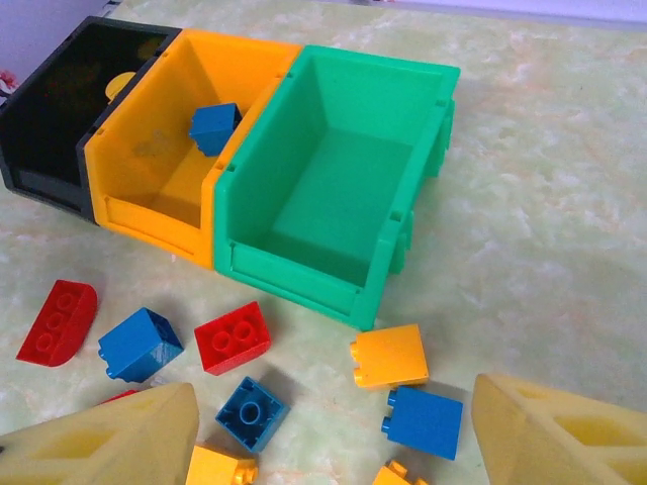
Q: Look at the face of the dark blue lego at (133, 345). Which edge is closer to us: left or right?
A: the right edge
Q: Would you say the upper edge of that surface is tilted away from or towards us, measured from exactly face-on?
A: away from us
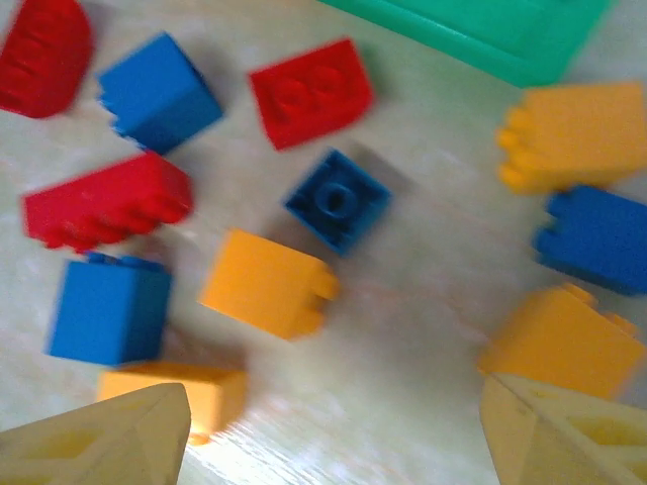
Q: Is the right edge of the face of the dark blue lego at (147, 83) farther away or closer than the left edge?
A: closer
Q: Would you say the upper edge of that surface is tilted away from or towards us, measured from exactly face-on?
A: away from us
